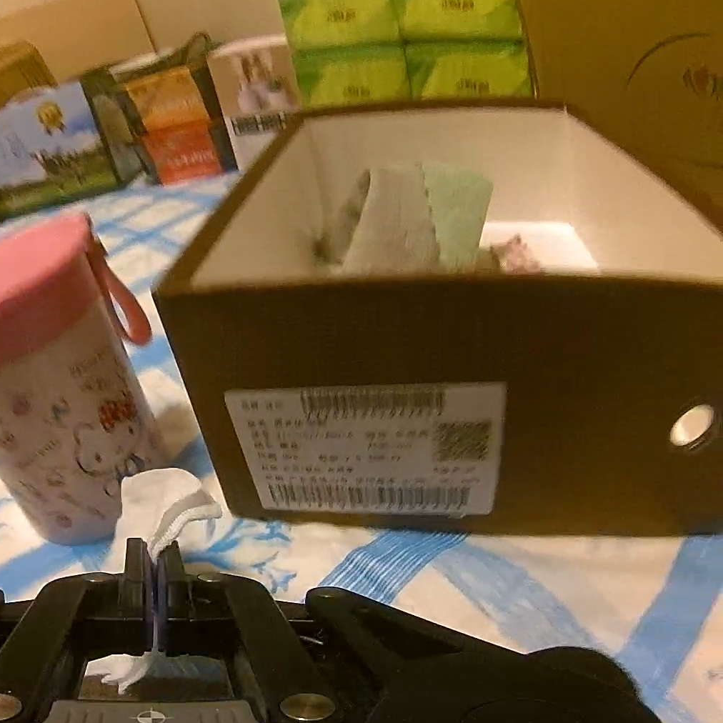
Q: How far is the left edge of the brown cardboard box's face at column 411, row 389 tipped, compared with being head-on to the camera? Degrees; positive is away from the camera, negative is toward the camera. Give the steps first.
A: Normal (right, down, forward): [-0.09, 0.58, -0.81]
Result: 2
